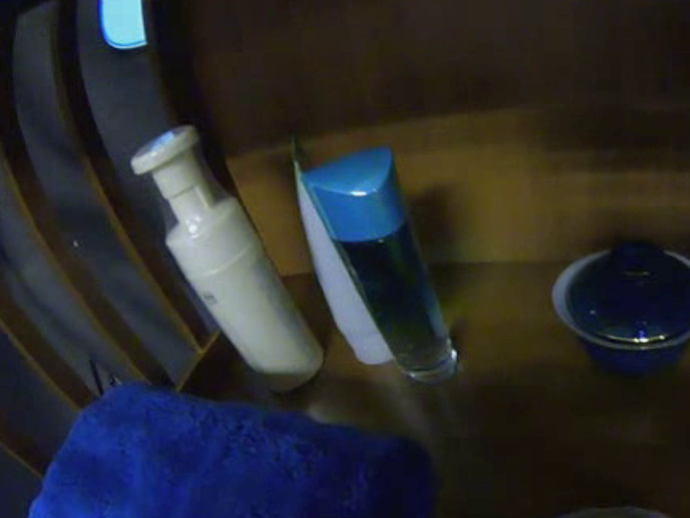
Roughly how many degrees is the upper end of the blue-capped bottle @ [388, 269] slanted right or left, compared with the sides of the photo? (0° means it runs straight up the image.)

24 degrees left.

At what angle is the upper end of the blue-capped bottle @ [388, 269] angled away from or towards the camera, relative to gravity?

4 degrees towards.

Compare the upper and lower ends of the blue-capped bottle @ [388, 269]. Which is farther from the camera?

Lower.

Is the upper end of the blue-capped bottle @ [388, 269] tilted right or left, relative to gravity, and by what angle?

0 degrees.

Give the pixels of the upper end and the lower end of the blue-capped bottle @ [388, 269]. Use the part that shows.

[343, 156] and [441, 380]

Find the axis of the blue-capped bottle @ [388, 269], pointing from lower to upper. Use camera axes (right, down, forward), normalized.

[-0.36, -0.76, -0.54]

